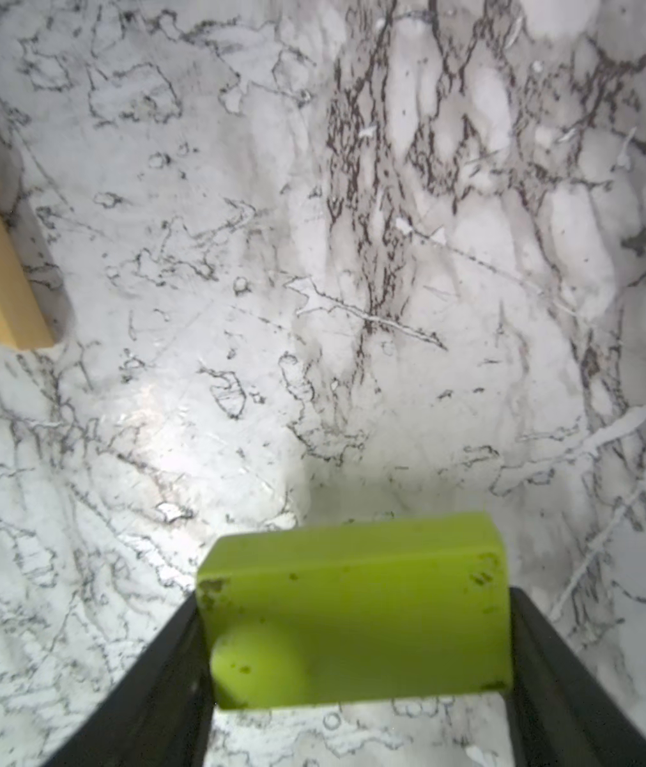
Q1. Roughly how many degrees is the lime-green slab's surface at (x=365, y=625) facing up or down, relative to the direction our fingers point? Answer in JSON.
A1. {"direction": "up", "degrees": 20}

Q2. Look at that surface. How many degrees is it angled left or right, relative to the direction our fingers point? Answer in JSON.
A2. {"direction": "left", "degrees": 2}

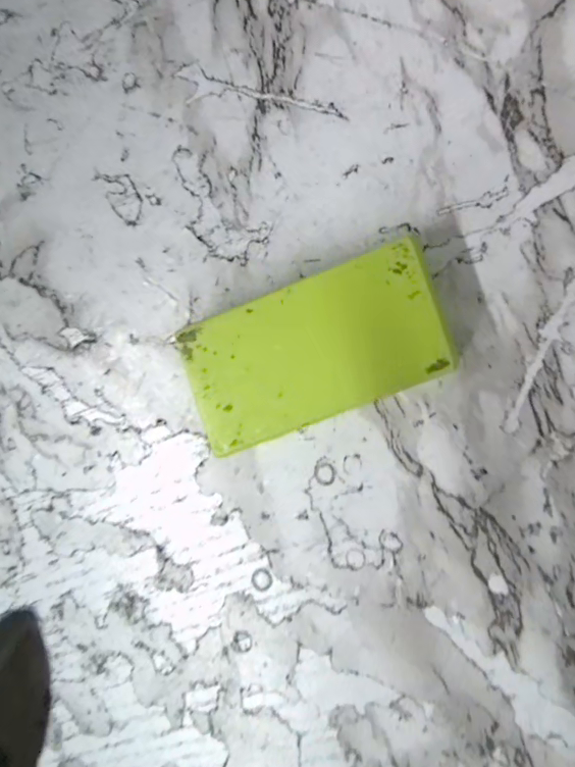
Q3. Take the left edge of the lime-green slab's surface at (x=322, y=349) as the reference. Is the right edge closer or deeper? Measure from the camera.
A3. Closer.

